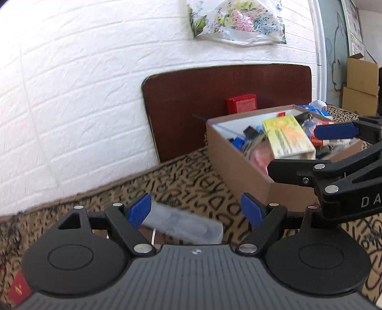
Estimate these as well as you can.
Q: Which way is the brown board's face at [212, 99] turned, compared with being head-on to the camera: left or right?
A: right
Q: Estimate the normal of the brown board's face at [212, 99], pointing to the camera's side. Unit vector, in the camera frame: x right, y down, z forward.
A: (0.46, 0.29, -0.84)
